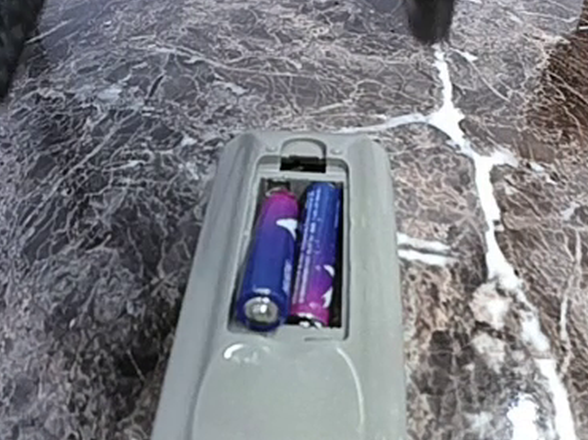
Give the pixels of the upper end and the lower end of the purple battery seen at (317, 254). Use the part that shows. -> (325, 184) and (309, 325)
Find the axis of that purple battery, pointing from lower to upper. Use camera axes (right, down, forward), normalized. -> x=0.11, y=-0.70, z=0.71
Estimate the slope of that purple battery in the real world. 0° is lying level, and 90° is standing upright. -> 0 deg.
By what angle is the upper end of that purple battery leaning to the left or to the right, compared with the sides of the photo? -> Right by 6 deg.
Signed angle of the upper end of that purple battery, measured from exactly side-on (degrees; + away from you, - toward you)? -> 43
